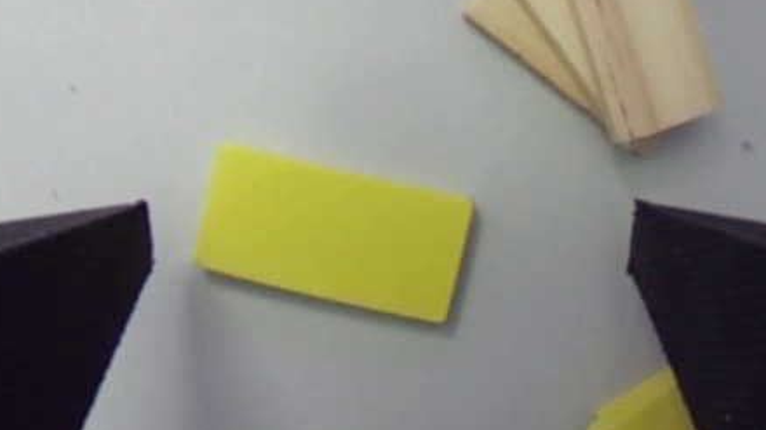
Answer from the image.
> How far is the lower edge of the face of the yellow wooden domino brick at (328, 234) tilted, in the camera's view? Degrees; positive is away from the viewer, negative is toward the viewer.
7
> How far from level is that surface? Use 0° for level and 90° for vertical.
0 deg.
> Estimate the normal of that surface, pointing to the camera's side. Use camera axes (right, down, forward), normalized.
[0.01, 0.10, -0.99]
